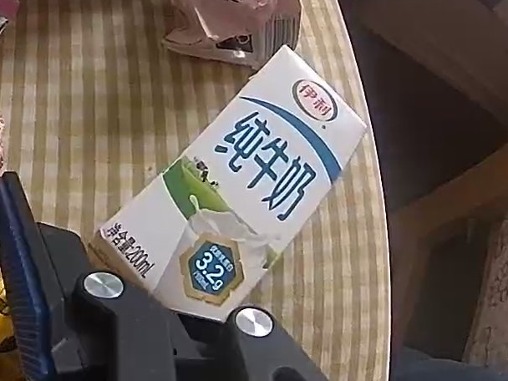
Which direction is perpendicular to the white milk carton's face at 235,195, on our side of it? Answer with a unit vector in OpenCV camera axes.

(0.40, -0.30, -0.87)

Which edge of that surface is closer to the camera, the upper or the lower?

Lower.

